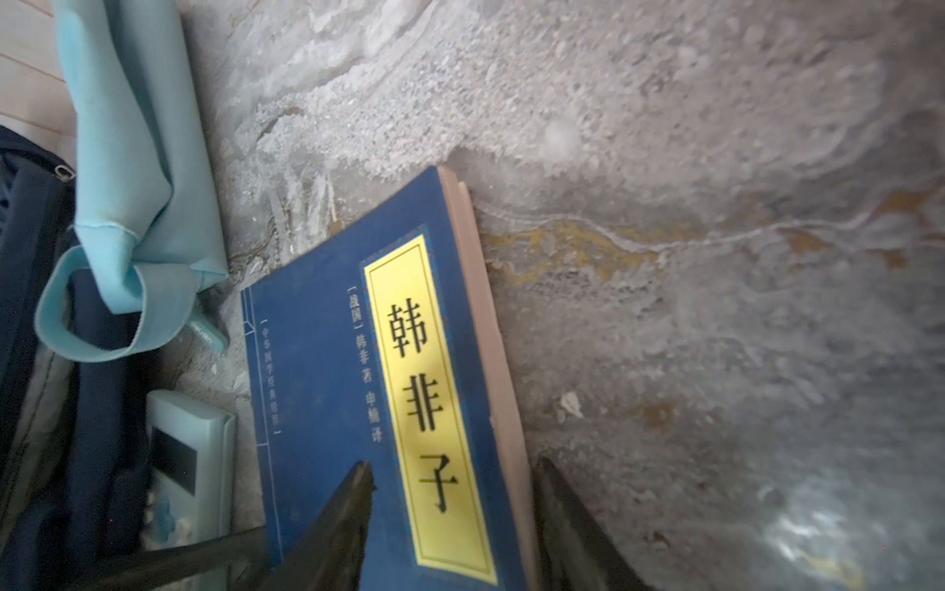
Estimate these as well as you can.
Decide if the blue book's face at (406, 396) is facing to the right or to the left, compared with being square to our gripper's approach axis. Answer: Left
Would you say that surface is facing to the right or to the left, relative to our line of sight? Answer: Left
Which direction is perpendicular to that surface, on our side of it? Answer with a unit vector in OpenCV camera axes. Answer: [-0.51, -0.01, -0.86]
